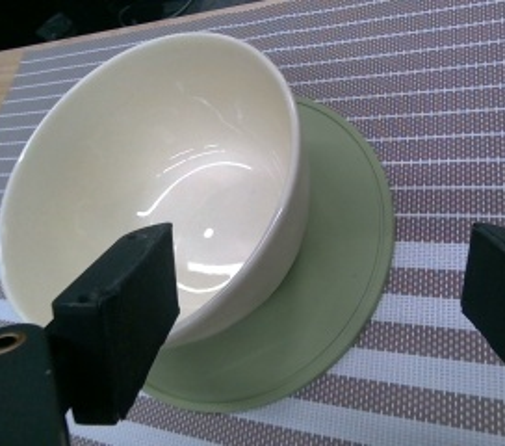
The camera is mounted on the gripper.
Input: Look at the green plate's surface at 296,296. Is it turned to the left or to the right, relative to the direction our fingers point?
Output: Left.
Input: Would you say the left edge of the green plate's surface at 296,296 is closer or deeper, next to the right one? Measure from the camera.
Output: Deeper.
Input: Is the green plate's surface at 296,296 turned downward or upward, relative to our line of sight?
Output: Up.
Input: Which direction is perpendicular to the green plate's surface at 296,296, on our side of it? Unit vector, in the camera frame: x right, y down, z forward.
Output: (-0.40, -0.35, -0.85)
